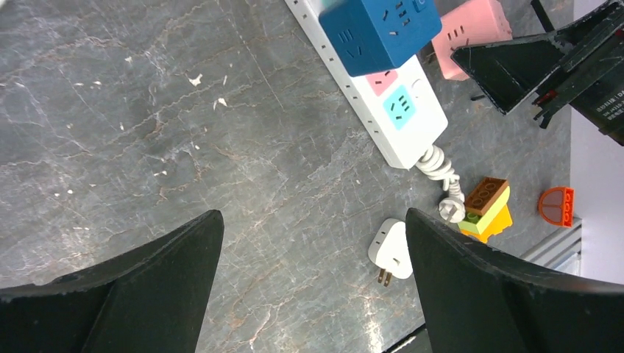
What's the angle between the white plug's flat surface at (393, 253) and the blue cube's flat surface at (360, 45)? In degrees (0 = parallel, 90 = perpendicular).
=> 84°
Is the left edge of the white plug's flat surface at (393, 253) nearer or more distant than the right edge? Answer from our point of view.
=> Nearer
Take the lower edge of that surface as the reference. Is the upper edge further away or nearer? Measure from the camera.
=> Nearer
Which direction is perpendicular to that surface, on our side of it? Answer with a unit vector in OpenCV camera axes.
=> x=0.41, y=0.20, z=-0.89
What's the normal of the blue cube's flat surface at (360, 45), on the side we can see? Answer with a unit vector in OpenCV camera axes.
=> x=-0.69, y=0.66, z=-0.28
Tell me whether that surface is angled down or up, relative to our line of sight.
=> Down
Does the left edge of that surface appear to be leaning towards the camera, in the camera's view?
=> No
